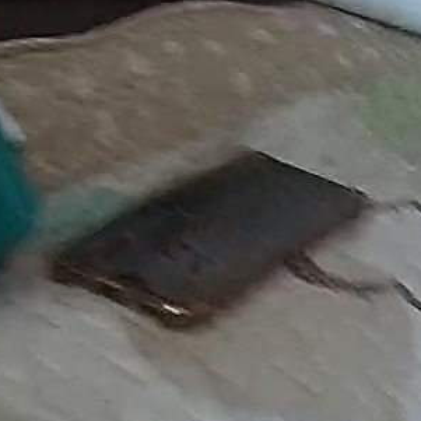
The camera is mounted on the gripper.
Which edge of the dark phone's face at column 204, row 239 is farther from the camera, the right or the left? The right edge.
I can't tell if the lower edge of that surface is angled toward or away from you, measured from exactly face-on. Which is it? Toward me.
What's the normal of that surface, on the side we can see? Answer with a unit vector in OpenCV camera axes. [0.19, -0.85, -0.50]
